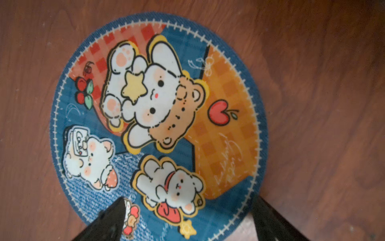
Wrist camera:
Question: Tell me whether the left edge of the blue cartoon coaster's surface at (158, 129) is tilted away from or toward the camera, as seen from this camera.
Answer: Away from the camera.

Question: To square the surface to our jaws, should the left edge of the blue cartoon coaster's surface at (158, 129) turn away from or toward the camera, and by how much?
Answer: Turn it 10 degrees toward the camera.

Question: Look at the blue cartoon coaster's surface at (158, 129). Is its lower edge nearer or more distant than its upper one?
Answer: More distant.

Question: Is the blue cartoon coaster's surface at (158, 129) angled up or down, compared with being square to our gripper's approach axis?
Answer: Up.

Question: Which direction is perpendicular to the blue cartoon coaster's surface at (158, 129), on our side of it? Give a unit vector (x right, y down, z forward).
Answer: x=-0.16, y=0.09, z=-0.98

